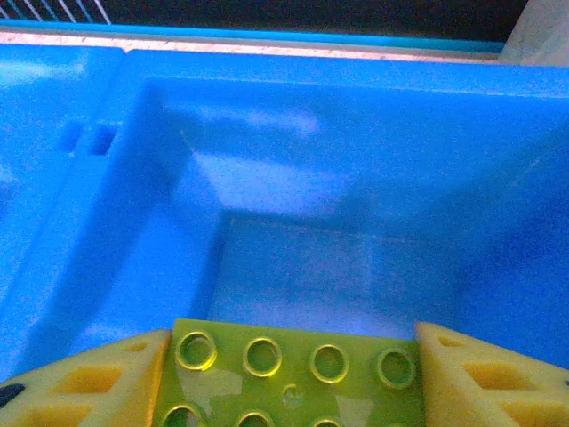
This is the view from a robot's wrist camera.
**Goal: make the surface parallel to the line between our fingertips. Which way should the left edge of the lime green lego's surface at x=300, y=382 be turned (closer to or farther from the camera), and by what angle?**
Turn it 2° farther from the camera.

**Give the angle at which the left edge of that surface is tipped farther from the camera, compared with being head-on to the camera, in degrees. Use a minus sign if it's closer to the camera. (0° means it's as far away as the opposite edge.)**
-3

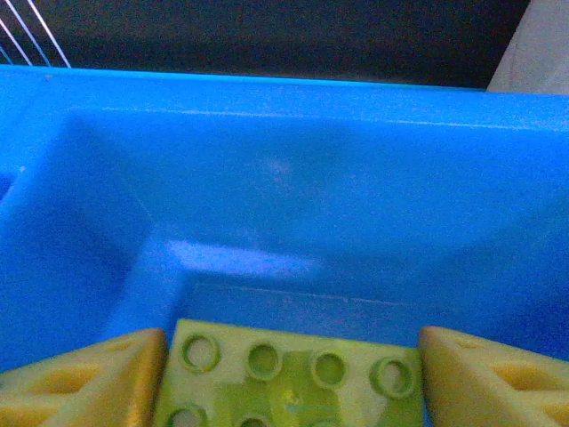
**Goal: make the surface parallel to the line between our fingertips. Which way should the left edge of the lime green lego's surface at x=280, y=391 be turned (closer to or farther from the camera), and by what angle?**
Turn it 2° farther from the camera.

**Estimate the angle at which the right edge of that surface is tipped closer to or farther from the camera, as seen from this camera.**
0°.

